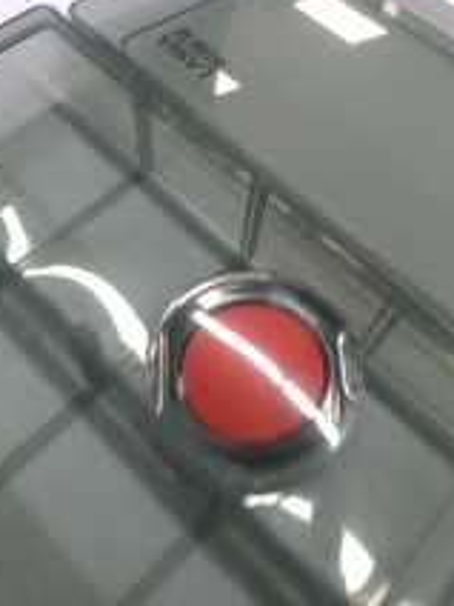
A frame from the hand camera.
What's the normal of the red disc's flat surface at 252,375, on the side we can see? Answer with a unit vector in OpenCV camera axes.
(0.04, -0.43, -0.90)
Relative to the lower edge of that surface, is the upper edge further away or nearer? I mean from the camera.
Further away
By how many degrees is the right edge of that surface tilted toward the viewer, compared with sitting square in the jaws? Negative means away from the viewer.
-1
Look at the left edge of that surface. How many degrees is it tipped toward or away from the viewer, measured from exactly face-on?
Toward the viewer by 4°
